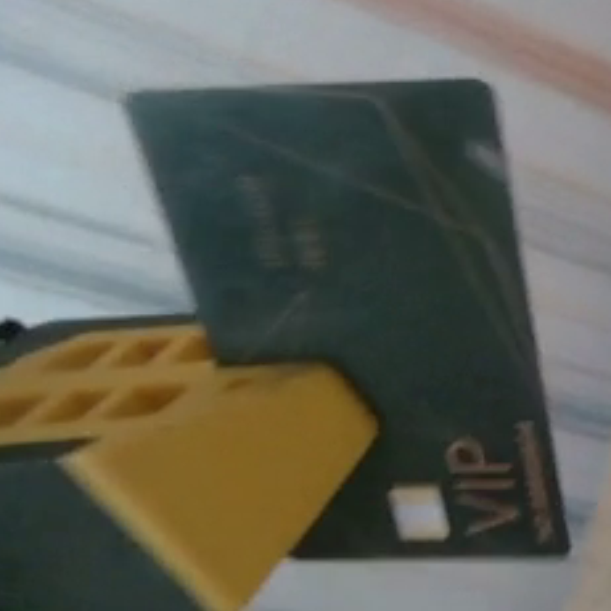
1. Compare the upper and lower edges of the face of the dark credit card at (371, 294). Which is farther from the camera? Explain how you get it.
Normal (right, down, forward): x=-0.37, y=0.43, z=-0.82
Result: Lower.
